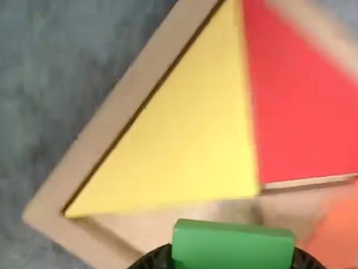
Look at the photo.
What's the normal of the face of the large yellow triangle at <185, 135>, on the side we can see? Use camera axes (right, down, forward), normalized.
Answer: (-0.05, 0.03, -1.00)
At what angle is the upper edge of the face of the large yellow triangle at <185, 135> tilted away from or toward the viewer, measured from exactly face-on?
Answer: 2 deg toward the viewer
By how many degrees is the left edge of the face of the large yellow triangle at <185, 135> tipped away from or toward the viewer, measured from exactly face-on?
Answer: 2 deg away from the viewer
